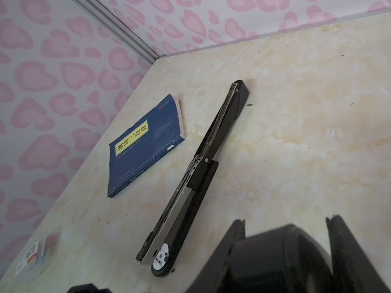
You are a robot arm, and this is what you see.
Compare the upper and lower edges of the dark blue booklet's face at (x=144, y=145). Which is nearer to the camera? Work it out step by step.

Normal (right, down, forward): x=-0.67, y=-0.38, z=-0.63
Result: lower

